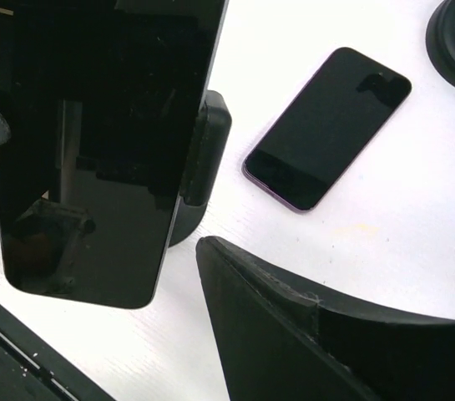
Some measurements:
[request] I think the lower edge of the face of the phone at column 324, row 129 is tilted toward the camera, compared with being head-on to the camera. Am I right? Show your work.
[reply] Normal (right, down, forward): [0.12, -0.15, -0.98]
Result: yes
